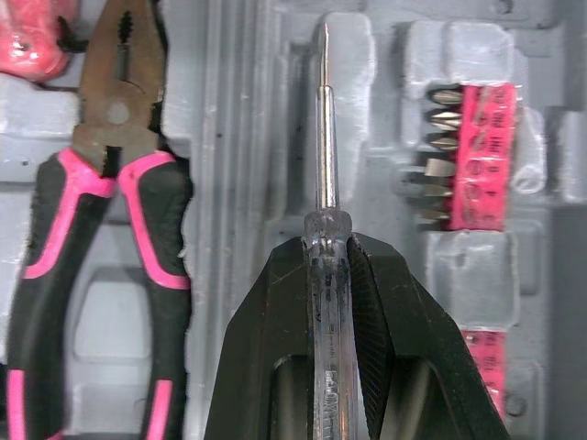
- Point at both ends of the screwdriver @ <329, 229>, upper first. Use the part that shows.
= <322, 24> and <335, 439>
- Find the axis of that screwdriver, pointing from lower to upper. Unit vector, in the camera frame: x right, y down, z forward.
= x=-0.01, y=-0.98, z=0.21
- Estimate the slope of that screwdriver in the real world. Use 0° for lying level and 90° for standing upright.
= 10 deg.
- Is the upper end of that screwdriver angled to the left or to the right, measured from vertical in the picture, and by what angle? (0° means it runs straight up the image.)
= 2 deg to the left.
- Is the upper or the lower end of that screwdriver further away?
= The upper end.
